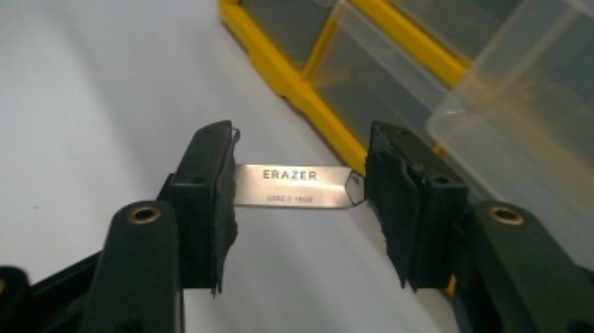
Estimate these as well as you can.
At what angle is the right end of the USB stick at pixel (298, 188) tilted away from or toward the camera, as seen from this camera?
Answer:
0 deg
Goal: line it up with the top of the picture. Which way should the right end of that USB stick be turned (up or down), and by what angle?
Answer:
0 deg
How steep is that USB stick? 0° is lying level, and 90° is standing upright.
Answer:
21 deg
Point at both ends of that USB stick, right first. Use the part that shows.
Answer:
(363, 187) and (235, 188)
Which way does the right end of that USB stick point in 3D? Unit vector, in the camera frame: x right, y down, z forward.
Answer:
x=1.00, y=-0.01, z=0.00
